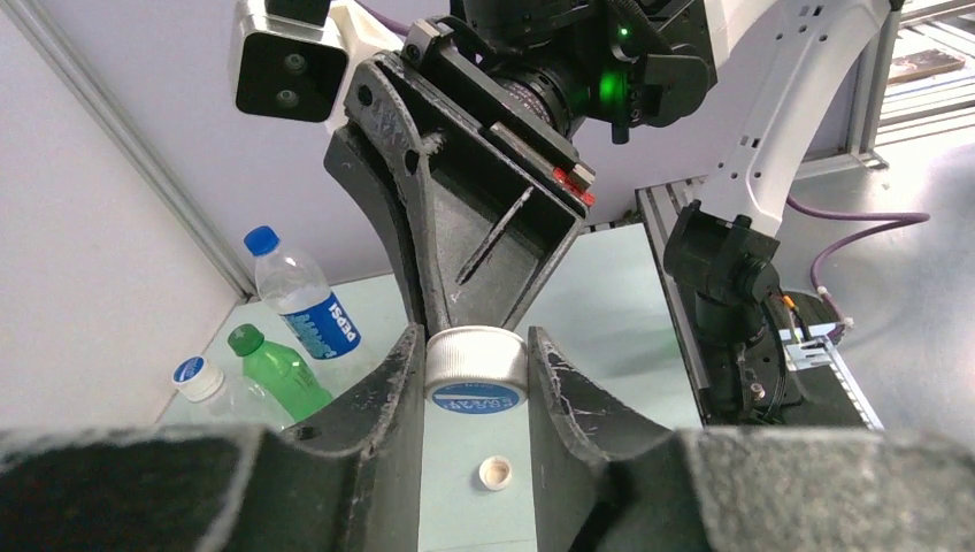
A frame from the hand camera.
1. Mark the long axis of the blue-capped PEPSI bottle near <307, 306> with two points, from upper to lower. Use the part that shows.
<250, 232> and <361, 377>
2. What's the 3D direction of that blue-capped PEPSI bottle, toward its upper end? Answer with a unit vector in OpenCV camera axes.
x=-0.37, y=-0.76, z=-0.54
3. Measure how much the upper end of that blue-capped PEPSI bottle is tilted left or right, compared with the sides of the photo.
38 degrees left.
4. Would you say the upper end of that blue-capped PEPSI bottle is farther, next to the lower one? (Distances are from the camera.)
Nope.
